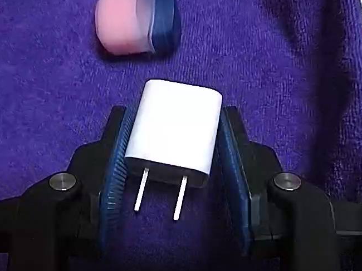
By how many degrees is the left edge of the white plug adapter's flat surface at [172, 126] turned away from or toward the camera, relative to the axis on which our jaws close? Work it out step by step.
Normal (right, down, forward): [0.00, -0.27, -0.96]
Line between the fingertips: [1.00, 0.00, 0.02]
Result: 1° away from the camera
